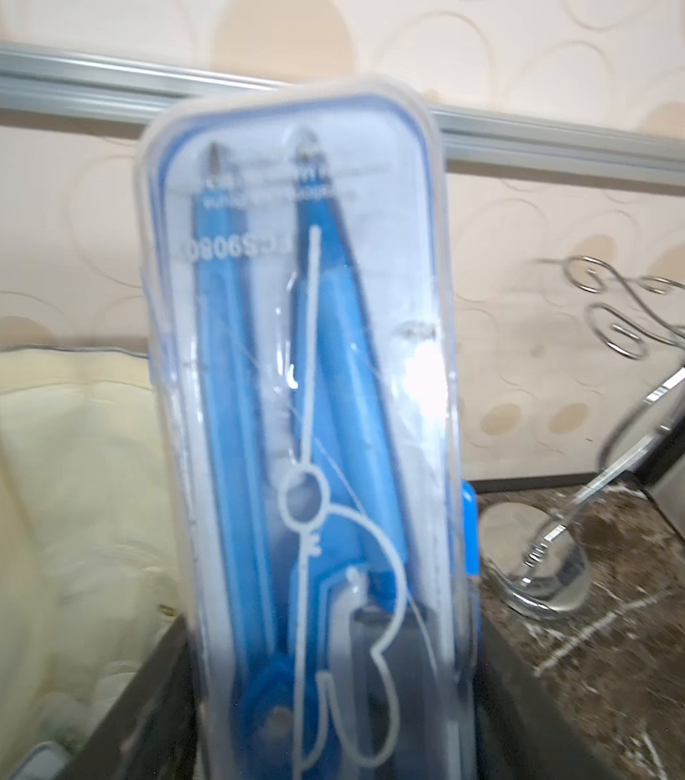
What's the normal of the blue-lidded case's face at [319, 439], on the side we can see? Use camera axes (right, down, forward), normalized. [0.02, 0.03, -1.00]
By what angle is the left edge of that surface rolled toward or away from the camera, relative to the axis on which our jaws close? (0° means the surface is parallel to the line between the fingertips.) Away by 1°.
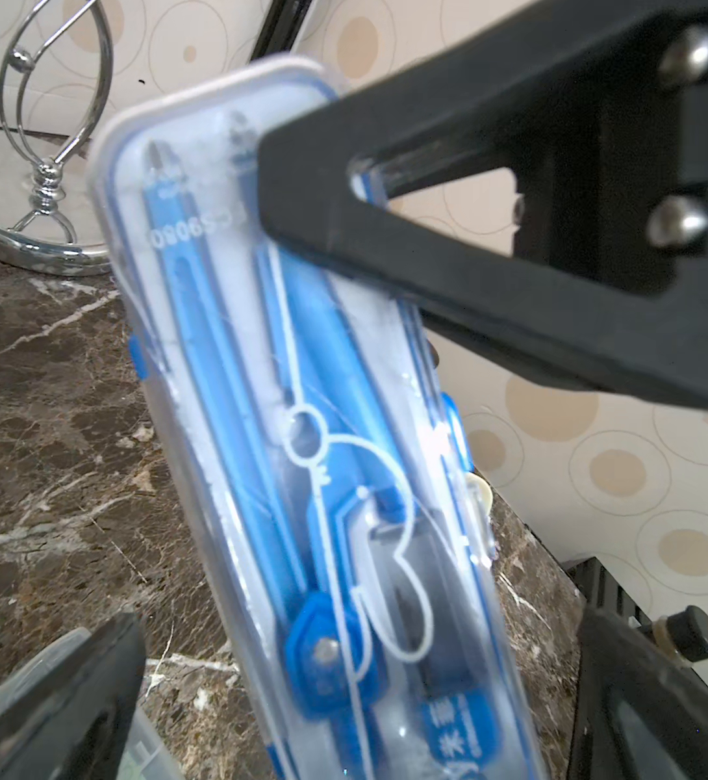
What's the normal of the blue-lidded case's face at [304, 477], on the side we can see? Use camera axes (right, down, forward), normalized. [0.11, 0.01, -0.99]
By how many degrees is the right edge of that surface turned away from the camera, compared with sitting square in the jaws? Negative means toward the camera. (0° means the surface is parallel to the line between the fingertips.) 7
